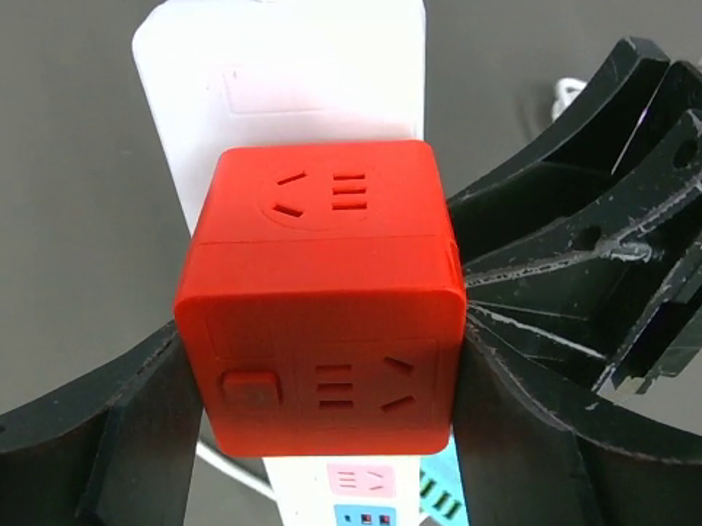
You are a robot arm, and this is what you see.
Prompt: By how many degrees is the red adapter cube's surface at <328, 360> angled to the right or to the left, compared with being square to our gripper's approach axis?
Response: 0 degrees

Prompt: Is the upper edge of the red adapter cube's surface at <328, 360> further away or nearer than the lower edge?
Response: nearer

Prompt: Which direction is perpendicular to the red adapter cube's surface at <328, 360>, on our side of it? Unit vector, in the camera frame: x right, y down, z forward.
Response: [0.03, 0.59, -0.81]

